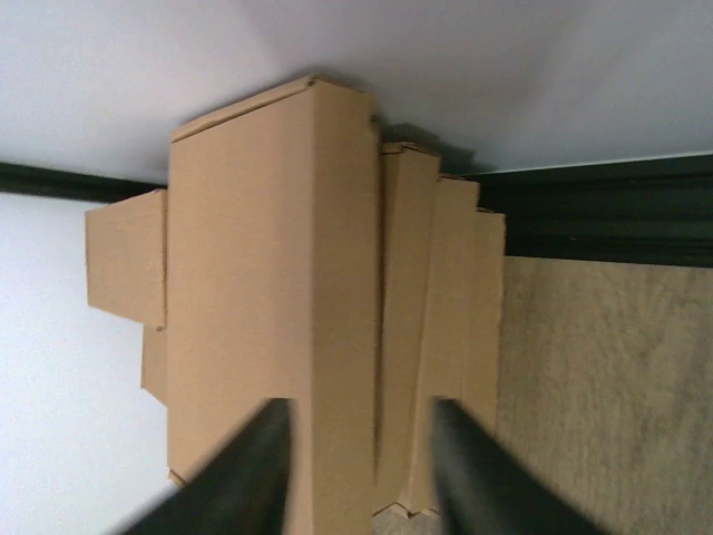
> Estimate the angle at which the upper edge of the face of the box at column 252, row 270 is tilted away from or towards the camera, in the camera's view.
Towards by 3°.
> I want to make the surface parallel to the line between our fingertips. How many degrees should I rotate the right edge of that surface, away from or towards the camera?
Turn it away from the camera by 43°.
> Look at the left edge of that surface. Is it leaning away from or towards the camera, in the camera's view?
Away.
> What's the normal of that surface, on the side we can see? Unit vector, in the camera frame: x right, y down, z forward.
[-0.69, 0.02, -0.73]
